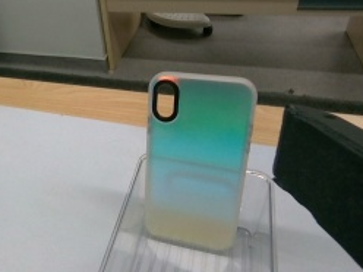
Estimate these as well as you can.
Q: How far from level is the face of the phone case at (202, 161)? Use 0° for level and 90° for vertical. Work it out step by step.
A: Normal (right, down, forward): x=-0.14, y=0.44, z=-0.89
Up: x=0.04, y=-0.74, z=-0.67
Result: 75°
